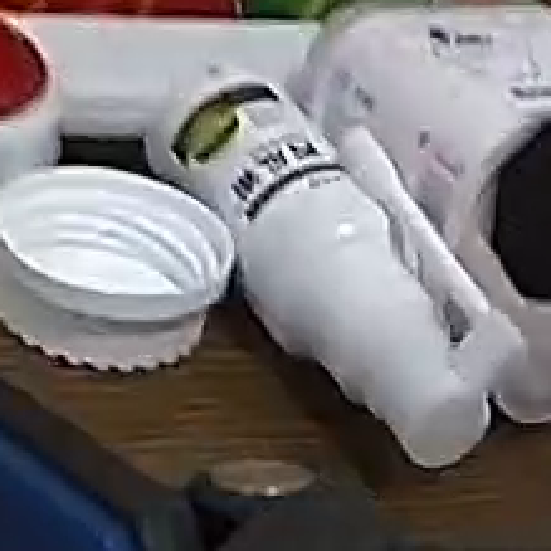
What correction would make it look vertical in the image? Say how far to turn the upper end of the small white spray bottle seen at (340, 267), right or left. turn it 36 deg right
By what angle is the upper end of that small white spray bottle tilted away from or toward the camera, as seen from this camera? 37 deg away from the camera
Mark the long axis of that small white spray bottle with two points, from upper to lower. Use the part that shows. (203, 85) and (472, 451)
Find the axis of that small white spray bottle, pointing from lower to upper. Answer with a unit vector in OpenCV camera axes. [-0.47, -0.64, 0.60]
